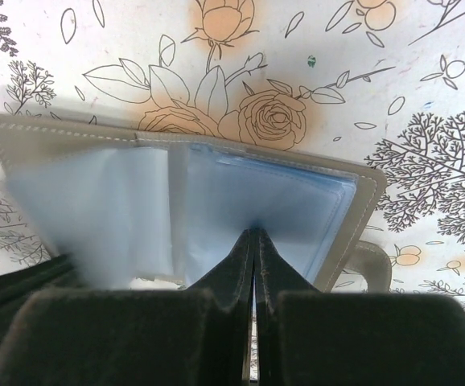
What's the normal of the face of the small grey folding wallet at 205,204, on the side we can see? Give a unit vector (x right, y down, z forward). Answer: x=-0.18, y=0.59, z=-0.79
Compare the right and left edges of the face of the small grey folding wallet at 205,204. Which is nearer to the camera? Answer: the right edge
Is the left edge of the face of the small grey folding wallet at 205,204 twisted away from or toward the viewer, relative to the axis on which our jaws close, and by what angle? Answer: 7° away from the viewer
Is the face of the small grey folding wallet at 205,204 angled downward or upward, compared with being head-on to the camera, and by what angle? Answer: 40° downward
